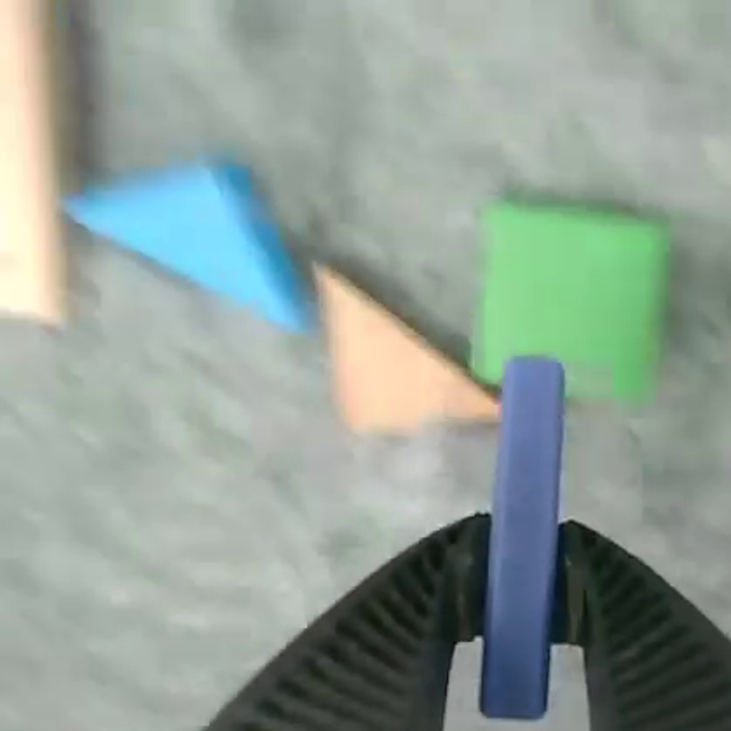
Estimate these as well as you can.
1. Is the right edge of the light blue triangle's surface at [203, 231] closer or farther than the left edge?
closer
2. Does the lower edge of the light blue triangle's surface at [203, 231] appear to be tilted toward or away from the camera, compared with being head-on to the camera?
away
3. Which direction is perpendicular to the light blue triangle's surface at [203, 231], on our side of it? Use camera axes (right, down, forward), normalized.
(-0.31, 0.42, -0.85)
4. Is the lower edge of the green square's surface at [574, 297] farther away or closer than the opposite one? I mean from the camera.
farther away
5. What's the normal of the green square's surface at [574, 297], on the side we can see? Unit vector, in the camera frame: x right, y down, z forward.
(-0.26, 0.28, -0.92)
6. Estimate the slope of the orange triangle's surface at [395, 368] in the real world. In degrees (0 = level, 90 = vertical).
1 deg
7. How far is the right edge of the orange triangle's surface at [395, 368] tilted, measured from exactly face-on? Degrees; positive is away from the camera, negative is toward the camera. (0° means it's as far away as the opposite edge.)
-12
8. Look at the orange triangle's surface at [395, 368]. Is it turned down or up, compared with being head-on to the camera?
down
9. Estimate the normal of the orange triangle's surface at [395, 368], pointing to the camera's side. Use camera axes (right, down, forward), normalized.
(-0.23, 0.32, -0.92)
